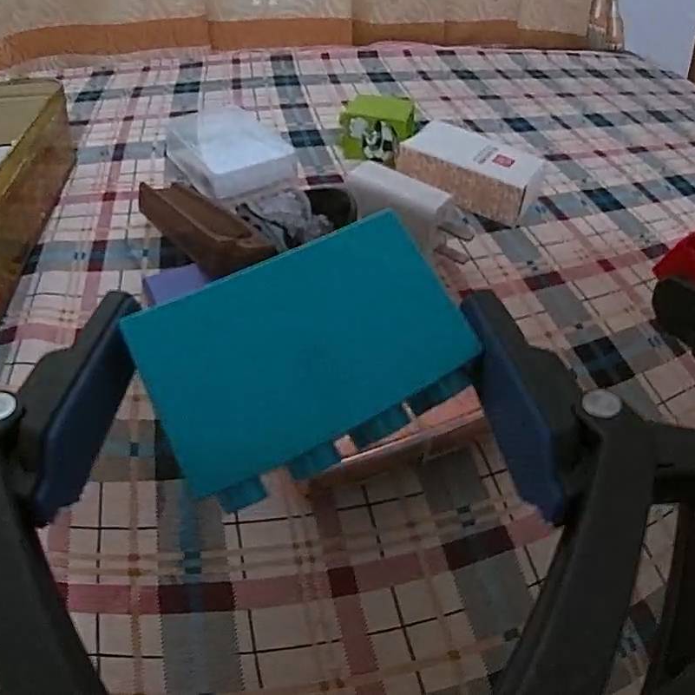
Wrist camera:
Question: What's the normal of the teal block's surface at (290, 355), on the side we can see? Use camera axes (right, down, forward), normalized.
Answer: [0.16, -0.26, -0.95]

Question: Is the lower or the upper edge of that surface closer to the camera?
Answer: lower

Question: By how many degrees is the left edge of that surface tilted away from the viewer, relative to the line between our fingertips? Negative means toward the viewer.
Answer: -4

